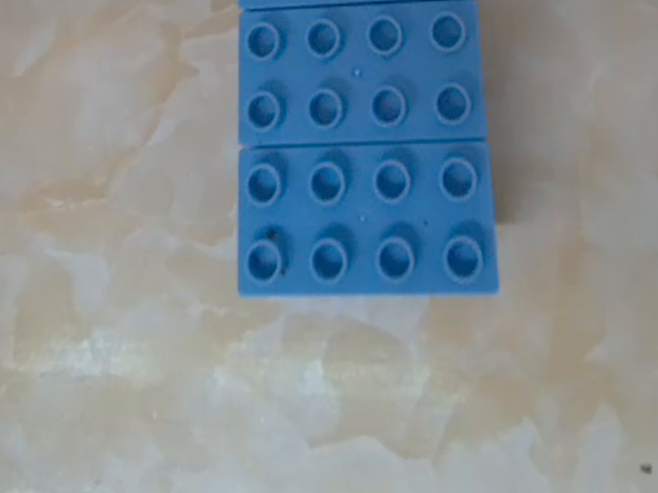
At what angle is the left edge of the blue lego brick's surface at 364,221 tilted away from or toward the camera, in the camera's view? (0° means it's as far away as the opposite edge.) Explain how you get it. Normal (right, down, forward): x=-0.20, y=0.10, z=-0.98
Result: 9 degrees away.
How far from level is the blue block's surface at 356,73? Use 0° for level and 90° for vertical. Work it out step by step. Normal (right, down, forward): x=-0.19, y=0.10, z=-0.98
Up: x=-0.20, y=0.12, z=-0.97
Result: 1 degree.
